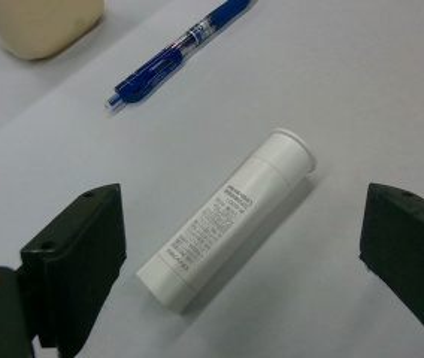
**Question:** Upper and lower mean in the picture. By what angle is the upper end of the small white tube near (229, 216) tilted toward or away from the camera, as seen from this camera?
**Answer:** Away from the camera by 13°.

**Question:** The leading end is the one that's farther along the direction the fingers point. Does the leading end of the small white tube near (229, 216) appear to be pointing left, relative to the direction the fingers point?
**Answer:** No.

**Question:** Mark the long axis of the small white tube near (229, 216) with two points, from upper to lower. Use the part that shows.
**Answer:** (301, 139) and (155, 295)

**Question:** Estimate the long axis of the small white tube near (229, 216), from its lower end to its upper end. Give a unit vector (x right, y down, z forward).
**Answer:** (0.68, -0.69, 0.24)

